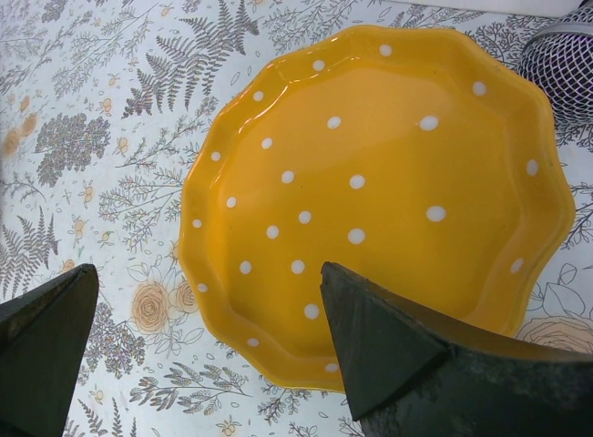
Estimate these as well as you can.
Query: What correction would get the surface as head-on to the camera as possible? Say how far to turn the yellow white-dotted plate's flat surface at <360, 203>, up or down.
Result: turn it 17 deg down
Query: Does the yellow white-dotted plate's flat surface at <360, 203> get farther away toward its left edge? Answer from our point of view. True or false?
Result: true
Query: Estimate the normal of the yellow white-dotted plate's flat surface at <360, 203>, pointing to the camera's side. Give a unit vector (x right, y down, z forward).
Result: x=-0.44, y=-0.25, z=-0.86
